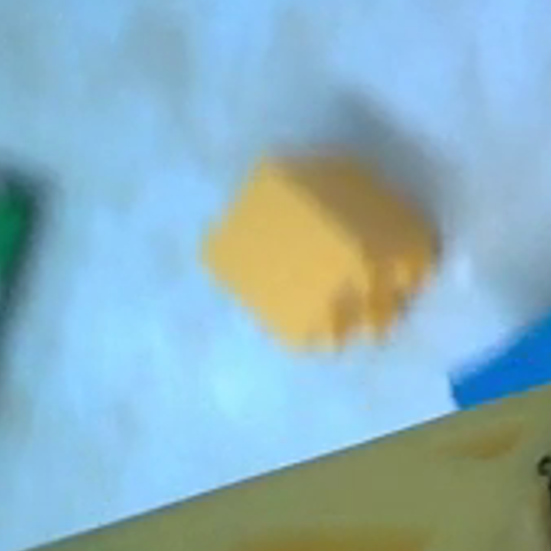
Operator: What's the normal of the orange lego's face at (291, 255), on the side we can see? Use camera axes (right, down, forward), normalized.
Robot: x=-0.64, y=0.11, z=-0.76
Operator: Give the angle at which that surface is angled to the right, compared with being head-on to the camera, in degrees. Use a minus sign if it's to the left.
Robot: -39
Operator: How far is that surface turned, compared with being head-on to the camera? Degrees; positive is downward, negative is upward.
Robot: 7
